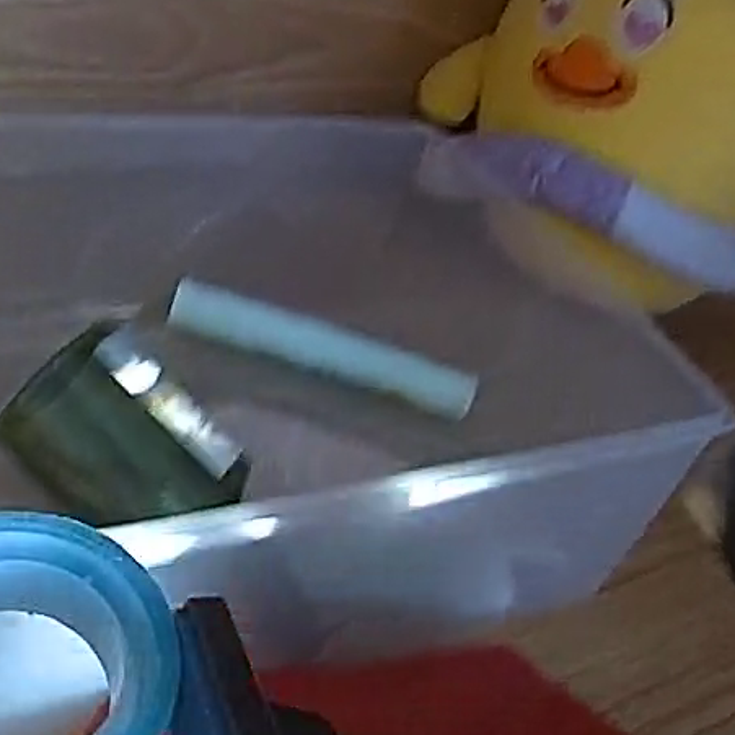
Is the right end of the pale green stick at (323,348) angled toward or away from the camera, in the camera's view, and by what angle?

Away by 5 degrees.

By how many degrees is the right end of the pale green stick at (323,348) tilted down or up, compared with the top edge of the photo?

Down by 18 degrees.

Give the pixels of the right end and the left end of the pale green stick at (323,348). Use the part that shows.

(474,399) and (171,299)

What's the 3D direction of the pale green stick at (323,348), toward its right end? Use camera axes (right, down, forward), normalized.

[0.94, 0.31, 0.13]

